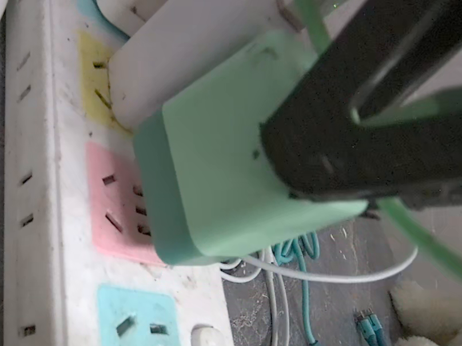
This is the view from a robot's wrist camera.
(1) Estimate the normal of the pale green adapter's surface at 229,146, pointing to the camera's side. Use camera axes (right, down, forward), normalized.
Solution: x=-0.39, y=-0.26, z=-0.88
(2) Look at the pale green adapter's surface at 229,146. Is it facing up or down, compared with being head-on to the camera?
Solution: up
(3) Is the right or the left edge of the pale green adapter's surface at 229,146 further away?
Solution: left
